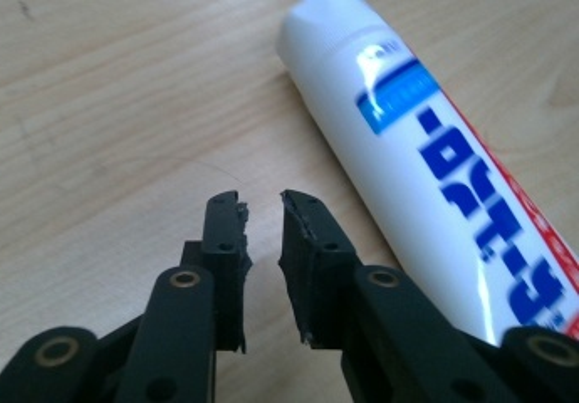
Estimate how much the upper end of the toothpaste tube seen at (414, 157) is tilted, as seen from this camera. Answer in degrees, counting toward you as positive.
-2

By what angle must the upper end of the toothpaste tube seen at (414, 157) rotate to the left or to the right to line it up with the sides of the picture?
turn it to the right by 36°

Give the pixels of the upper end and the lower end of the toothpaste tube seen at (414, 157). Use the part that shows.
(300, 2) and (551, 344)

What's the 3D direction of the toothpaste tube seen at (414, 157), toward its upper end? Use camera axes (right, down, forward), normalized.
[-0.53, -0.84, 0.10]

